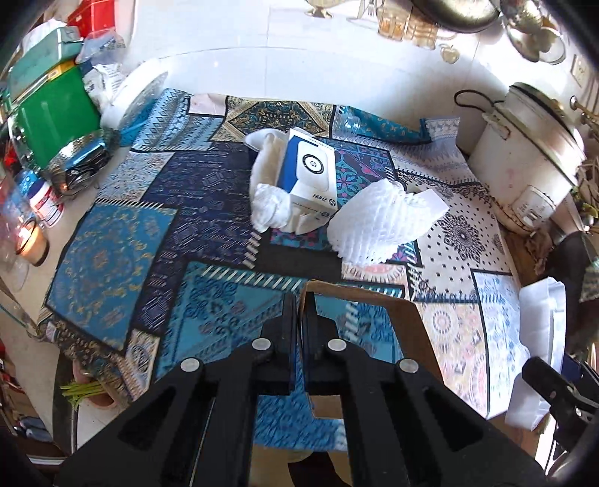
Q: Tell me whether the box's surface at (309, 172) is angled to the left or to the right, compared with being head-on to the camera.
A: to the right
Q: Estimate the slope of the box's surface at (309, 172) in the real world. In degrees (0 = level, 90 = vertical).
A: 25 degrees
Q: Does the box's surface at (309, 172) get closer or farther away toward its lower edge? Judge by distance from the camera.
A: closer
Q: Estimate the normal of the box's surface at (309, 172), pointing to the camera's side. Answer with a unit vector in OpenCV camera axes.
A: [0.47, -0.35, -0.81]
